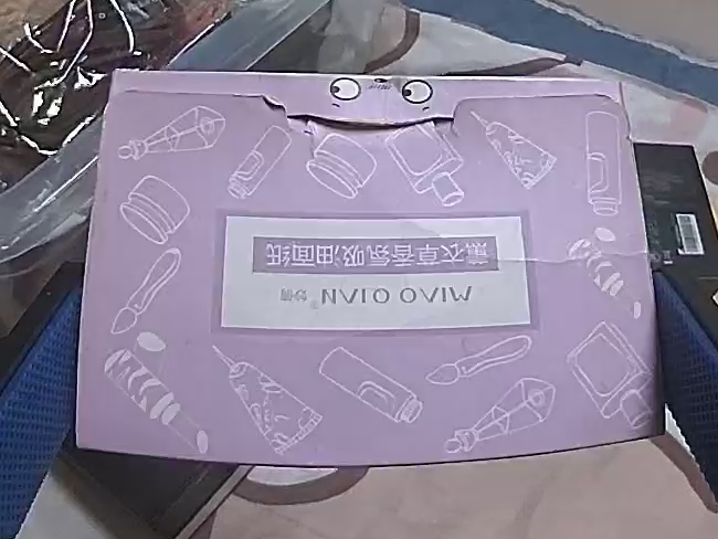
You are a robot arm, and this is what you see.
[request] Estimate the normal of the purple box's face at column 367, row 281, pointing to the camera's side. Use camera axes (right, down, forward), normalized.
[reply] (0.03, -0.18, -0.98)
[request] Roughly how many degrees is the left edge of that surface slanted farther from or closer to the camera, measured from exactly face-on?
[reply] 3 deg closer
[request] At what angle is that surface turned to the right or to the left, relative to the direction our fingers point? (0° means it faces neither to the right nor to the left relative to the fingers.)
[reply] 4 deg right
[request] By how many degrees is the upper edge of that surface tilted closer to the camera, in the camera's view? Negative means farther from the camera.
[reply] -9
